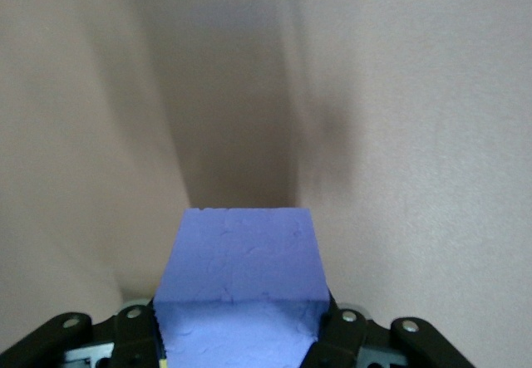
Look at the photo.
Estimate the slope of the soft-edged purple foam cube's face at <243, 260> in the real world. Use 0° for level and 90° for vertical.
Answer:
84°
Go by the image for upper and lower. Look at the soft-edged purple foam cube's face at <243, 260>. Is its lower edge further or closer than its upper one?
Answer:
Closer
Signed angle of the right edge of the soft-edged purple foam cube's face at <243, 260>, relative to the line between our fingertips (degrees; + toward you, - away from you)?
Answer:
-6
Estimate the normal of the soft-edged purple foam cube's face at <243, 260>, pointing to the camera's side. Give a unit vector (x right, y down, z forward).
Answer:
(0.09, -0.87, -0.49)
